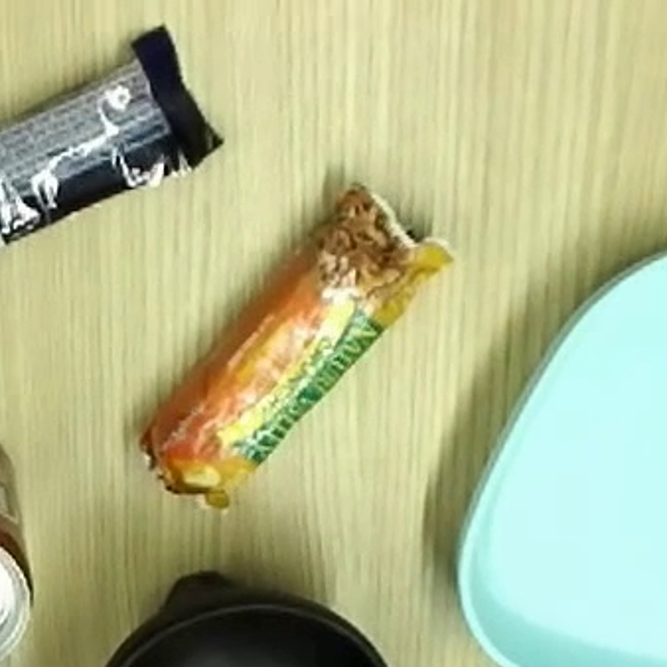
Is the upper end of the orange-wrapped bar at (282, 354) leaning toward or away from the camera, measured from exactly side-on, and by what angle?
4 deg toward
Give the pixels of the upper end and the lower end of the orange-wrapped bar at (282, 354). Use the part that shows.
(409, 213) and (163, 485)
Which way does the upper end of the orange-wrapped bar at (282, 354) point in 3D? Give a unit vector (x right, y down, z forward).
[0.67, -0.74, -0.03]
